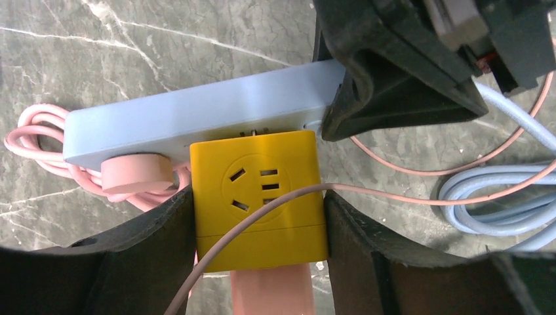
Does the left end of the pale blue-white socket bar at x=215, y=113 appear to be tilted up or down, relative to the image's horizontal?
Down
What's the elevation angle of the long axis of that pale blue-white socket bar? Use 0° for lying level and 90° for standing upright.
9°
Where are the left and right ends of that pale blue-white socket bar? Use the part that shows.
x=58, y=142 and x=347, y=88
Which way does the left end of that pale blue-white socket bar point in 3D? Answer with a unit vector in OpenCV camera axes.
x=-0.98, y=0.18, z=-0.03
